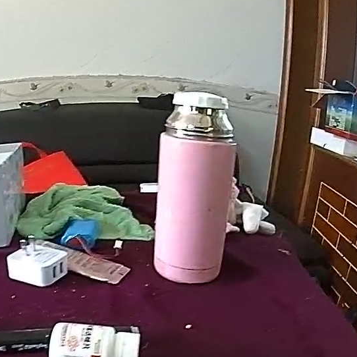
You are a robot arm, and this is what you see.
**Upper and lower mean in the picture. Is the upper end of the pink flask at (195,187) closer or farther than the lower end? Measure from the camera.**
closer

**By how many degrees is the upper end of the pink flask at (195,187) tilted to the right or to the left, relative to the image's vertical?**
6 deg right

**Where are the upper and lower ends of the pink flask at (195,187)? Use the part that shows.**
(204,92) and (183,282)

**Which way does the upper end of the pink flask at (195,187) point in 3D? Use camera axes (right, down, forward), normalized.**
[0.10, -0.98, -0.18]

